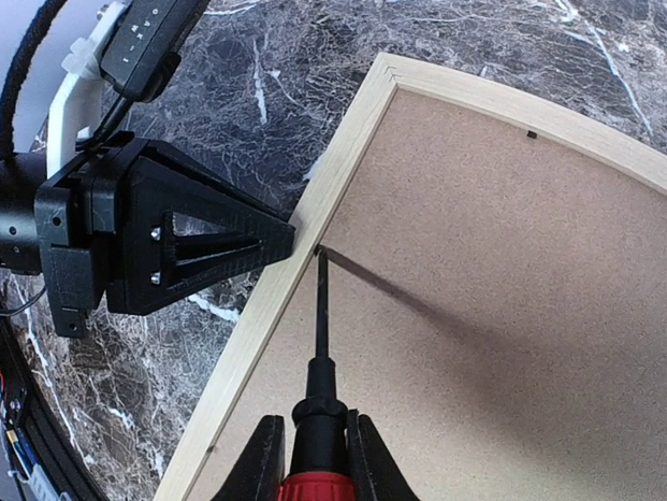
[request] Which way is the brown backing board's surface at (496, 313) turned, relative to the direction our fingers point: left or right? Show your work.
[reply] Normal (right, down, forward): x=-0.32, y=-0.19, z=-0.93
Fingers: x=-0.04, y=-0.45, z=0.89
Result: Left.
